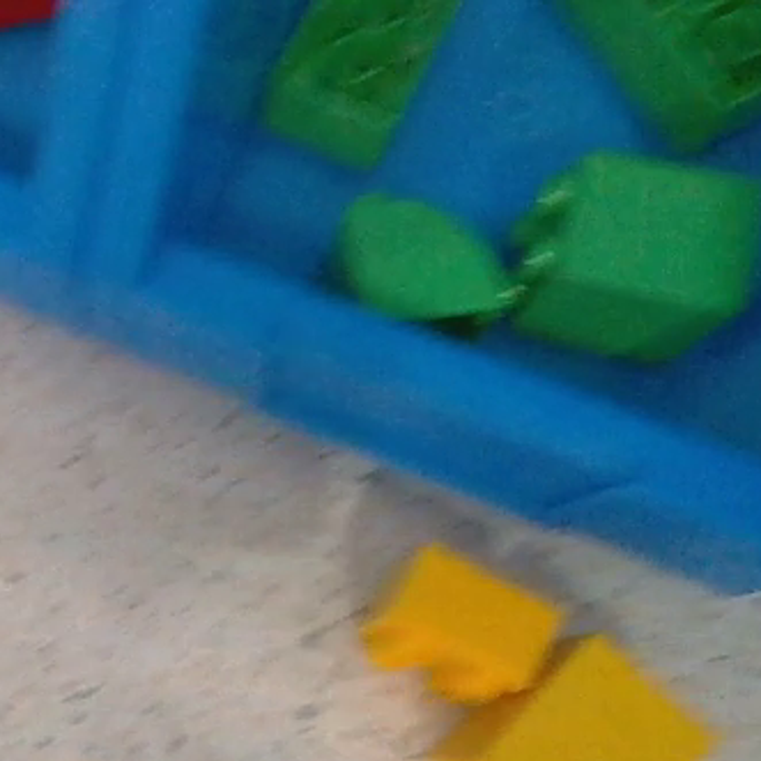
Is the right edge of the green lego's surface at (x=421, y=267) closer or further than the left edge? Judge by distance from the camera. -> Further
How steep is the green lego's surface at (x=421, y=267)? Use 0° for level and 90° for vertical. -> 2°
